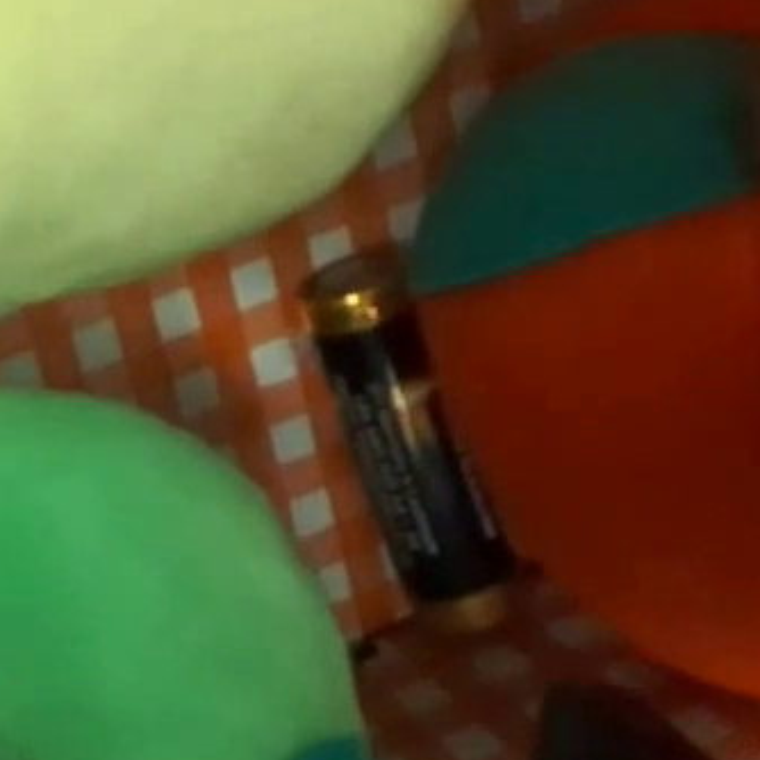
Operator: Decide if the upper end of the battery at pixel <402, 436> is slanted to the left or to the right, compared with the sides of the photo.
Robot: left
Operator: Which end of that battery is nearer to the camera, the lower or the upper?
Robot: the upper end
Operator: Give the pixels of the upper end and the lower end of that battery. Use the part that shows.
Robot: <340, 258> and <466, 616>
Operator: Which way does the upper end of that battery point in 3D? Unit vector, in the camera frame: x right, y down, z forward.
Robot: [-0.30, -0.88, -0.36]
